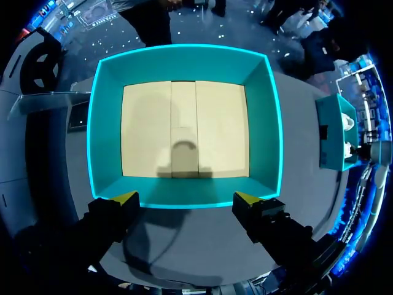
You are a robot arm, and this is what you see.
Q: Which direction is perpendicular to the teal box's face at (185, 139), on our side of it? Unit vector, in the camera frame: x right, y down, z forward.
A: x=0.07, y=0.03, z=-1.00
